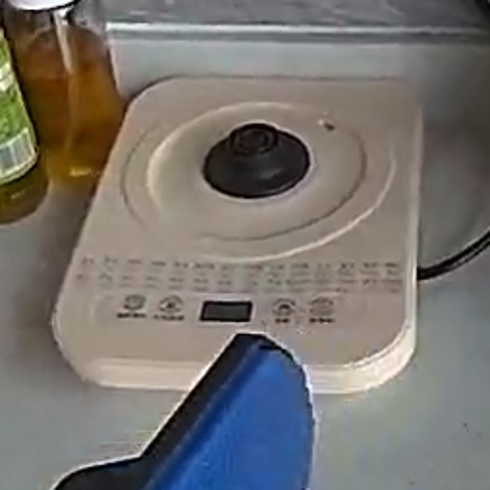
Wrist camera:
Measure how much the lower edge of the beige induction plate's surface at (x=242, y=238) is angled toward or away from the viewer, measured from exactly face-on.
50° toward
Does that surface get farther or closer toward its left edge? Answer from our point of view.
farther
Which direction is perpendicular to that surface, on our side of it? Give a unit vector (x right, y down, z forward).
x=-0.13, y=-0.75, z=-0.64
